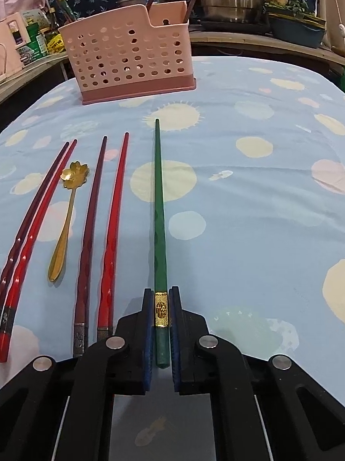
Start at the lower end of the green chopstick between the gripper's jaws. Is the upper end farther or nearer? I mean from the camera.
farther
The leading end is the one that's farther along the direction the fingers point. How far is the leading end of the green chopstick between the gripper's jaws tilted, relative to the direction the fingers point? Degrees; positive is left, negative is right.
2
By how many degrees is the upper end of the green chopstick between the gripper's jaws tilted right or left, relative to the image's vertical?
1 deg left
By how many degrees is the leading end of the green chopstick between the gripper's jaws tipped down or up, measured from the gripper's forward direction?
37 deg up
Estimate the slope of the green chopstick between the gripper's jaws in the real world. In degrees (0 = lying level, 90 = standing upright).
3 deg
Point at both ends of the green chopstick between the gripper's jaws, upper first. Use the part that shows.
<157, 119> and <163, 368>
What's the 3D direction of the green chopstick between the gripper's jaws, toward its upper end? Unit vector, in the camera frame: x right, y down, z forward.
[-0.05, -0.76, 0.64]
